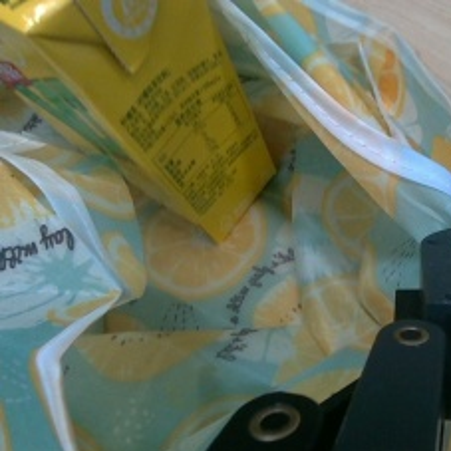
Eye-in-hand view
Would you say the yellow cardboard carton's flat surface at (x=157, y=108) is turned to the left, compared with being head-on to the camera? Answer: No
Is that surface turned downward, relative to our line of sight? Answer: Yes
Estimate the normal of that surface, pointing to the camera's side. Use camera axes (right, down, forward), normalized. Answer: x=0.73, y=0.46, z=-0.51
